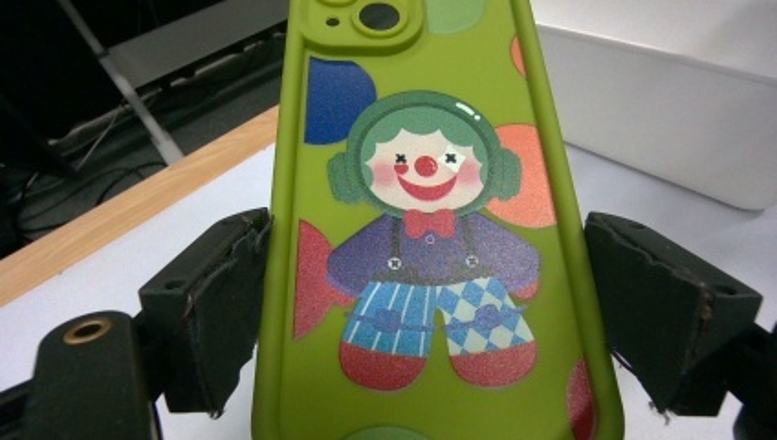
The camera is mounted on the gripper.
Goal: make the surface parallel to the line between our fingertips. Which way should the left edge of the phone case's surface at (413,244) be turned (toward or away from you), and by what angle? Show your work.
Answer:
Normal (right, down, forward): x=0.04, y=-0.37, z=-0.93
Line between the fingertips: x=1.00, y=0.01, z=0.00
Result: Turn it away from me by 2°.
